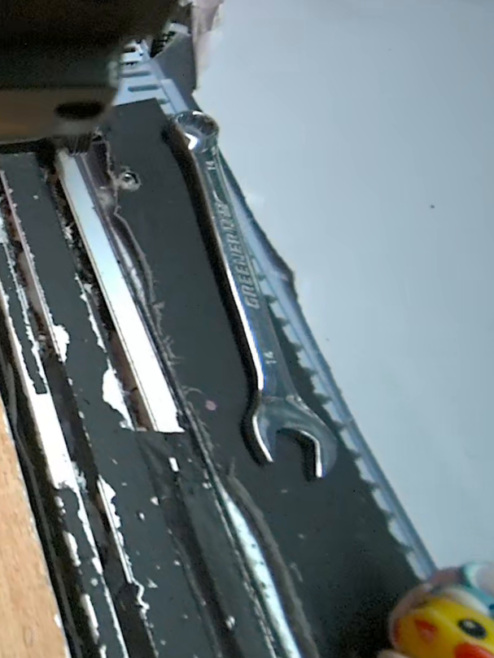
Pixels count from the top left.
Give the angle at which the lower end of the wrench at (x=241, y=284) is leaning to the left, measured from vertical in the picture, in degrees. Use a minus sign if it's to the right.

-17

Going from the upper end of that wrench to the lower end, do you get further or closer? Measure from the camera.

Closer

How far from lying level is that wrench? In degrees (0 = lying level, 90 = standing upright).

0 degrees

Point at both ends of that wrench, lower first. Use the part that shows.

(x=300, y=479) and (x=188, y=109)

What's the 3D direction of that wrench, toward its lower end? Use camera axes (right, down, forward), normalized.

x=0.20, y=0.90, z=-0.39

